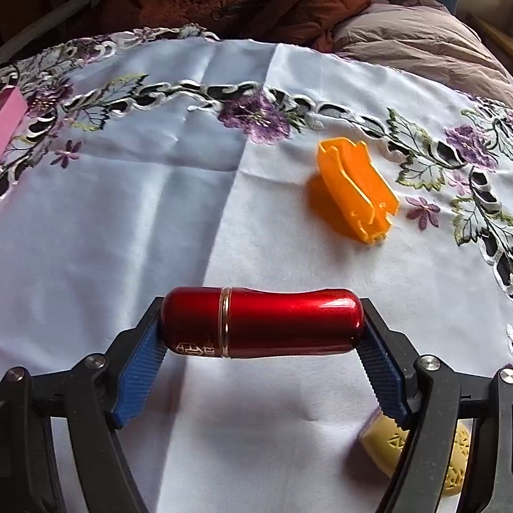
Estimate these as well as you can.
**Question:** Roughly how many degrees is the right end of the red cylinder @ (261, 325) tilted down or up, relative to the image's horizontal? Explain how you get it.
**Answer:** Ends: right (363, 322); left (160, 319)
Result: 1 degree down

